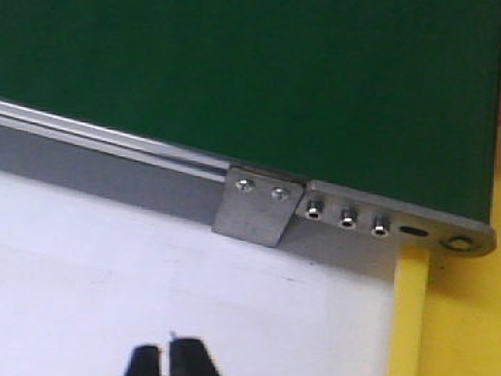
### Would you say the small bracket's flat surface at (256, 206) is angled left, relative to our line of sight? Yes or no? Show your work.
Normal (right, down, forward): x=-0.20, y=0.85, z=-0.48
Result: Yes.

